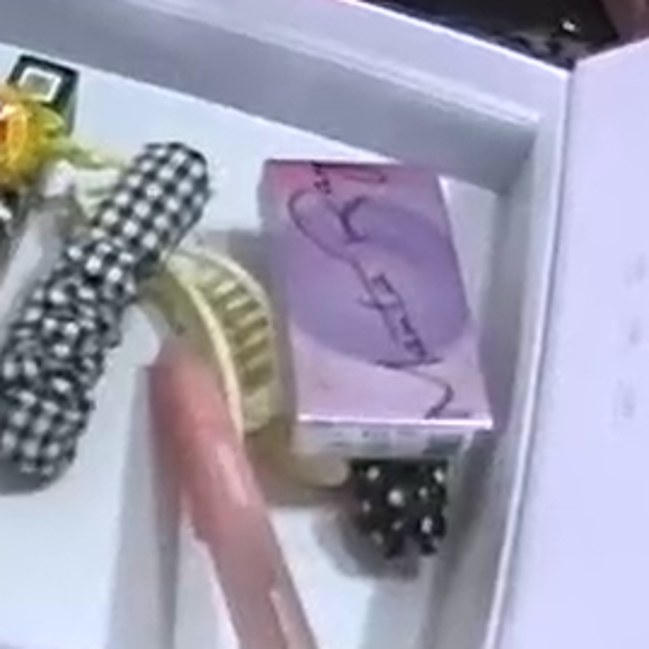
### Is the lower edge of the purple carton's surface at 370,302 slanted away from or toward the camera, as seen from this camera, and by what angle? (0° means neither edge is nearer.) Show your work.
Normal (right, down, forward): (0.17, -0.61, -0.77)
Result: toward by 39°

